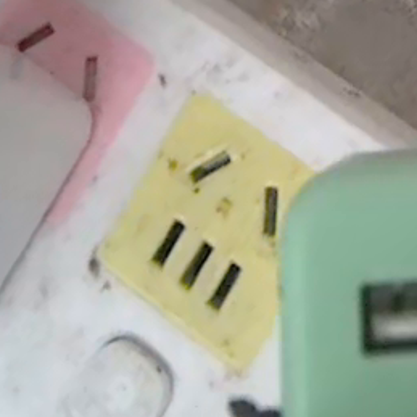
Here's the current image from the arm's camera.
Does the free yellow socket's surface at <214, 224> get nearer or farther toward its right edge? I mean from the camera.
nearer

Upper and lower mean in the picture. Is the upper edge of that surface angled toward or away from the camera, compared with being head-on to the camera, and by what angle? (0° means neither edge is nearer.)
4 deg toward

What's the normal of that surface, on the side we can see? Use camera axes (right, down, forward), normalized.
(-0.36, 0.05, -0.93)

